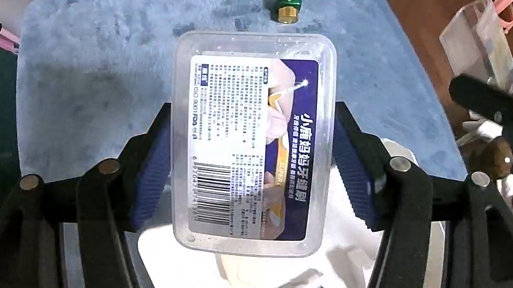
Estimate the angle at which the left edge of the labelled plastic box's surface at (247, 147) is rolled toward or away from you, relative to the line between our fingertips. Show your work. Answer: Normal (right, down, forward): x=-0.03, y=0.23, z=-0.97
Line between the fingertips: x=1.00, y=0.00, z=0.03
Result: away by 4 deg
